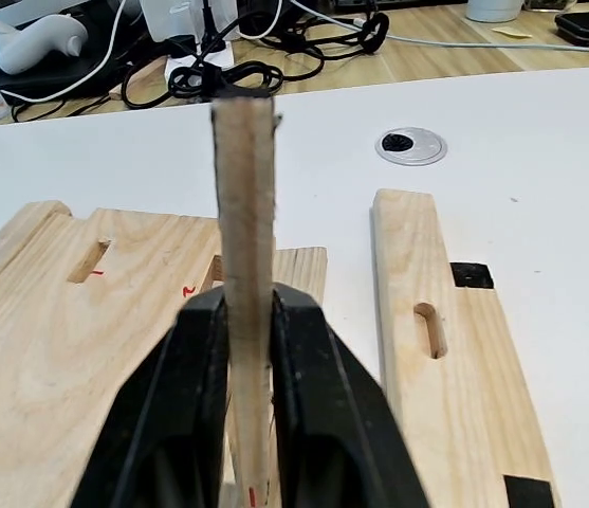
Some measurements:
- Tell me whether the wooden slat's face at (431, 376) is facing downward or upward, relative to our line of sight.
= up
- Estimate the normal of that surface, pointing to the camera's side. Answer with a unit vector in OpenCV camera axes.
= x=0.03, y=-0.65, z=-0.76
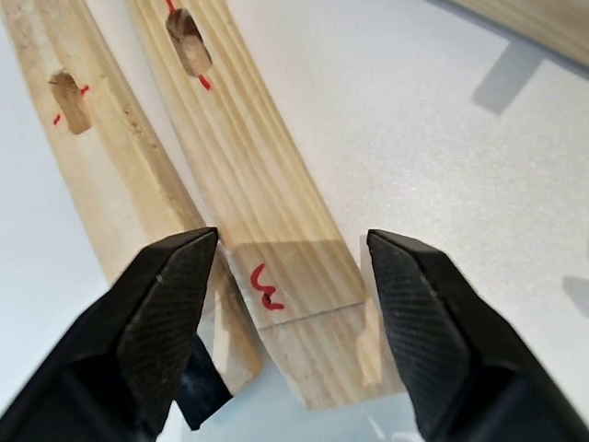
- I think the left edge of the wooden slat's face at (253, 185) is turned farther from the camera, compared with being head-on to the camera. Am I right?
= yes
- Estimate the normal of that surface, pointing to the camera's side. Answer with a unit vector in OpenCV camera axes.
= x=-0.11, y=-0.14, z=-0.98
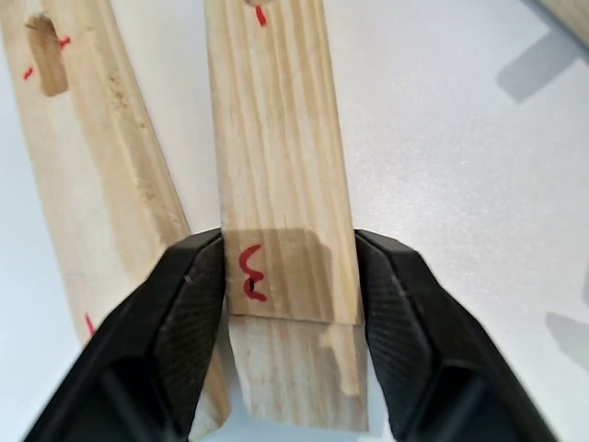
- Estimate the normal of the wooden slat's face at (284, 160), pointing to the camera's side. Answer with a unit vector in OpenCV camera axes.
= x=-0.15, y=-0.11, z=-0.98
